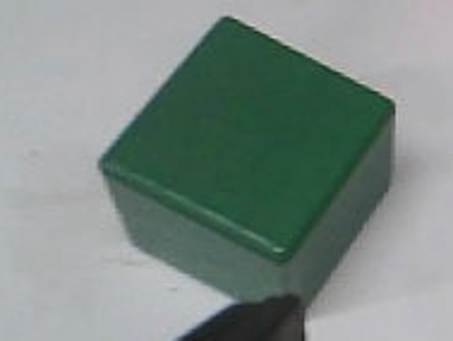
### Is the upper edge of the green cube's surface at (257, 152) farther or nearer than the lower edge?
Farther.

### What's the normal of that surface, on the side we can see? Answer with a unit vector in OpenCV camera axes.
x=-0.10, y=-0.42, z=-0.90

